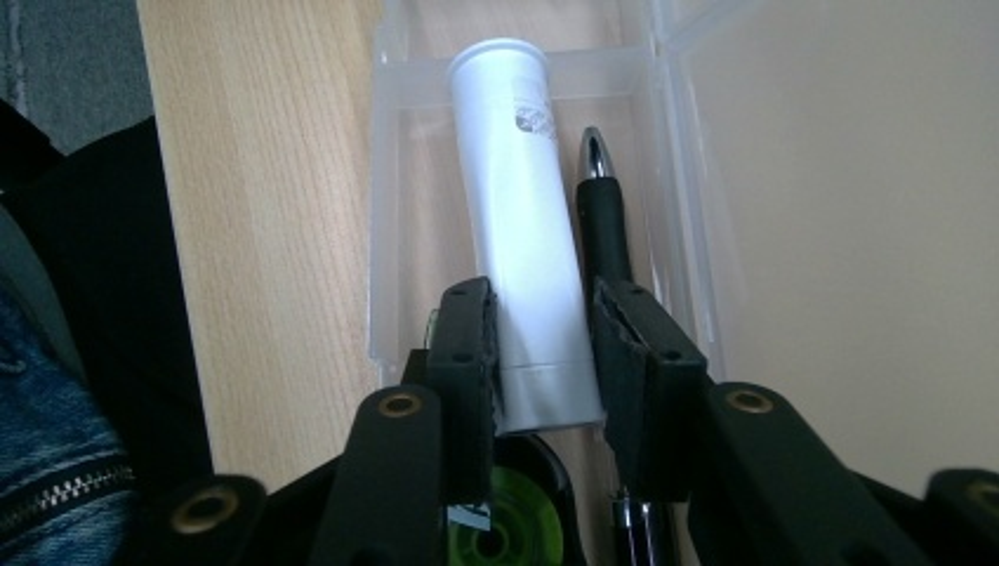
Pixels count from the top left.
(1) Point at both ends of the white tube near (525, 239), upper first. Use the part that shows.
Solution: (489, 40) and (558, 427)
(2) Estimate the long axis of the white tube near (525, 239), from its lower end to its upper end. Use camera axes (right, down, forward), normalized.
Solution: x=-0.16, y=-0.96, z=0.24
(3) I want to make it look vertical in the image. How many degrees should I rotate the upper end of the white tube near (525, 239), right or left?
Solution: Turn it right by 10 degrees.
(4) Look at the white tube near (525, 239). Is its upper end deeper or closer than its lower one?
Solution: Deeper.
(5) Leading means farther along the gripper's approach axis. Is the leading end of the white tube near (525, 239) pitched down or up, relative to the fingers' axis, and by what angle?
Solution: Up by 58 degrees.
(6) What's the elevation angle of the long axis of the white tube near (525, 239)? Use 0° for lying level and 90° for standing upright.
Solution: 1 degree.
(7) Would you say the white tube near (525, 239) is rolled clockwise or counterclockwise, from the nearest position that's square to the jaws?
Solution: Counterclockwise.
